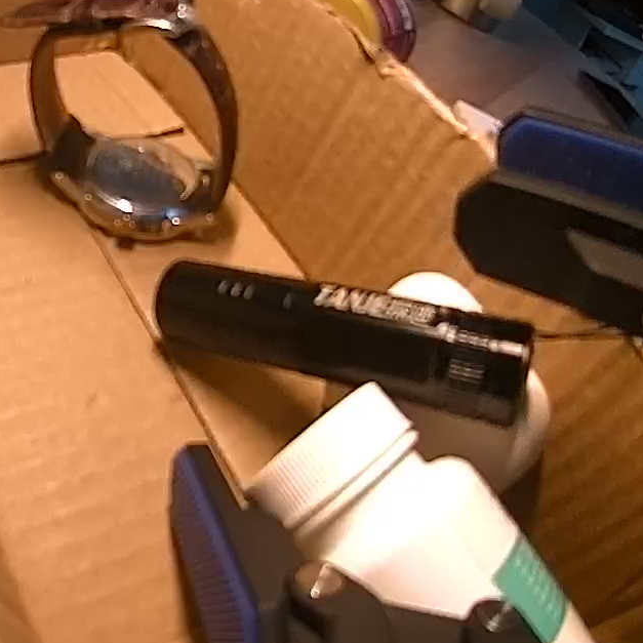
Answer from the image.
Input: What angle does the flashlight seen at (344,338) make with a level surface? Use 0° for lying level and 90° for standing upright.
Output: 33°
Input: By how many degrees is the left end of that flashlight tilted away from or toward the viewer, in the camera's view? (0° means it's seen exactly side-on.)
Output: Away by 23°
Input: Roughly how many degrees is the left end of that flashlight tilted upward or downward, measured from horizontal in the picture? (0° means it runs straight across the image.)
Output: Up by 13°
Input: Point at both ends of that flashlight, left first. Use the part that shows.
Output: (154,296) and (531,380)
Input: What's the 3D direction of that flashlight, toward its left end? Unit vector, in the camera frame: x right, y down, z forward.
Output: x=-0.90, y=-0.18, z=0.39
